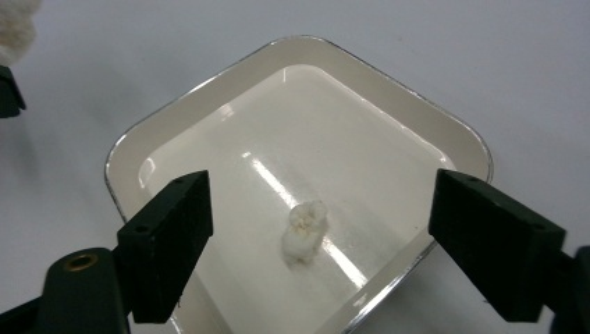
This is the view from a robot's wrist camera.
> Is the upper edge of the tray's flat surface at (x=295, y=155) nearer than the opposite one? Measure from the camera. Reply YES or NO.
NO
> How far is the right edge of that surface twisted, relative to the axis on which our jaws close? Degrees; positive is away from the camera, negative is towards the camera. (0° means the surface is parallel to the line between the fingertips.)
-9
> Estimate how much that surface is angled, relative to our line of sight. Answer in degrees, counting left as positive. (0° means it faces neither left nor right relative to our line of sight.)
10
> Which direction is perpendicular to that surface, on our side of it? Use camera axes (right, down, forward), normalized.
(-0.14, -0.54, -0.83)
